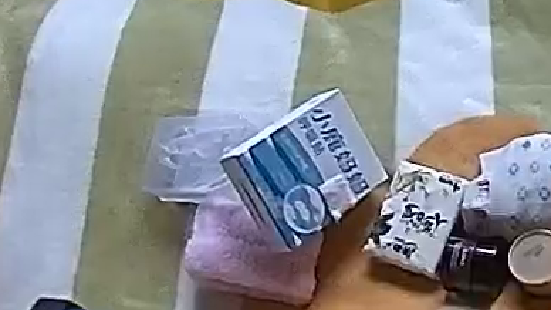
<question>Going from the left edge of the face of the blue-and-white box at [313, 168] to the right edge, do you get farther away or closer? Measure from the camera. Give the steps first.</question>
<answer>Normal (right, down, forward): (0.44, -0.14, -0.89)
Result: farther away</answer>
